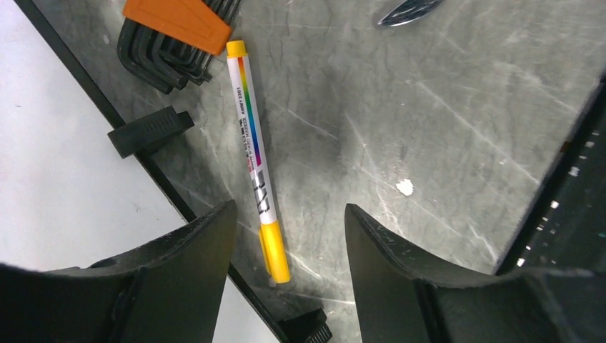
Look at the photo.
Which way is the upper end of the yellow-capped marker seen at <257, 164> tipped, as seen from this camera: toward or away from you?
Toward me.

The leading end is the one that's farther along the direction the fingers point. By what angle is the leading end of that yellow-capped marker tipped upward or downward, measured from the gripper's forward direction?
58° upward.

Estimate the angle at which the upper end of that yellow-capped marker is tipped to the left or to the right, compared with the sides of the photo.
11° to the left.

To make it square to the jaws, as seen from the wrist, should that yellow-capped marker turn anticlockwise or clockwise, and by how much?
Turn it 10° clockwise.

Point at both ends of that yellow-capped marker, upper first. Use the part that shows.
<234, 40> and <280, 284>

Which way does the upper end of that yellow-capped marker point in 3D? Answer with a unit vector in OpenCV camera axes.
(-0.13, -0.94, -0.31)

